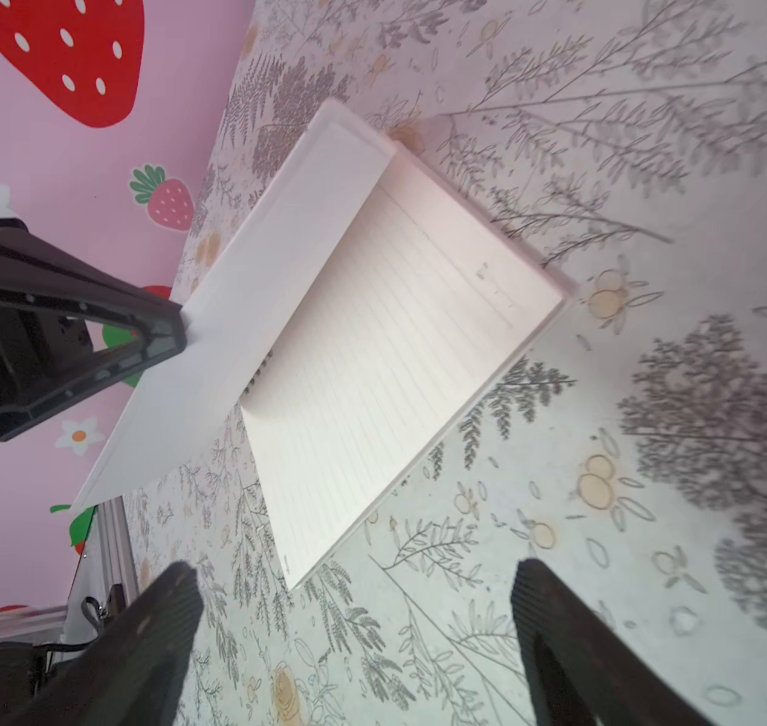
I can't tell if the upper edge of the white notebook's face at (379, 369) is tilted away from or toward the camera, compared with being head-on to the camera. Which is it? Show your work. Normal (right, down, forward): (-0.70, -0.17, -0.70)
Result: Away.
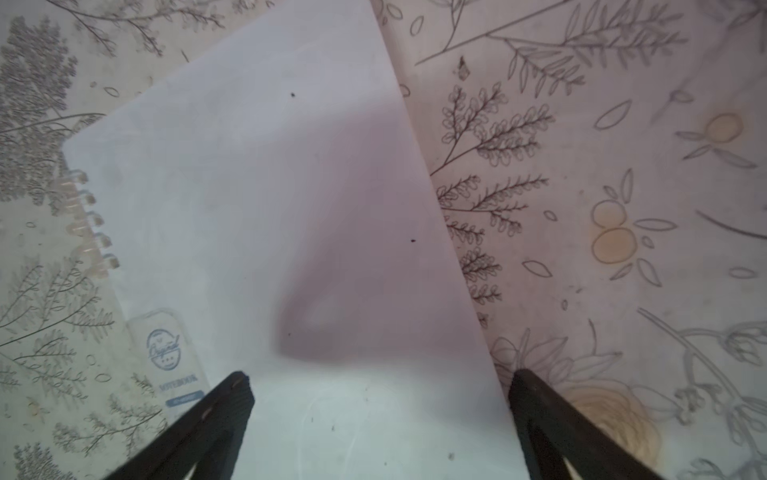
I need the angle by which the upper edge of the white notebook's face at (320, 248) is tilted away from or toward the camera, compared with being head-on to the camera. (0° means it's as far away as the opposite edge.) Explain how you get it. Normal (right, down, forward): (-0.16, 0.11, -0.98)
Result: Toward by 9°.
